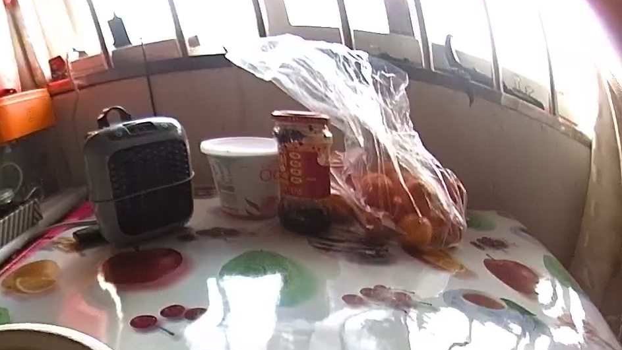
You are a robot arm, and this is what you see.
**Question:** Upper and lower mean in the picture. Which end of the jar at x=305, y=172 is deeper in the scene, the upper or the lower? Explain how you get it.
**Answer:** Ends: upper x=306, y=111; lower x=302, y=233
Axis, lower to upper (right, down, forward): (0.10, -0.97, -0.23)
Result: Lower.

